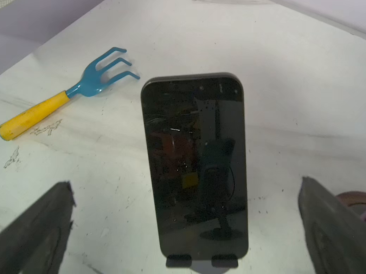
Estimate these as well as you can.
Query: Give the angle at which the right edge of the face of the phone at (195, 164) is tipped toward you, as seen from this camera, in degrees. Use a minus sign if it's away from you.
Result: 3
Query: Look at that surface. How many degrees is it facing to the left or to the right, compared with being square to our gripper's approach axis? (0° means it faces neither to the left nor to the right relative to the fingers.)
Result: left by 5°
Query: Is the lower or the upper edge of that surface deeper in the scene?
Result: lower
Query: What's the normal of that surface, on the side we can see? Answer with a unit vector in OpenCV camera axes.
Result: (-0.09, 0.53, -0.84)
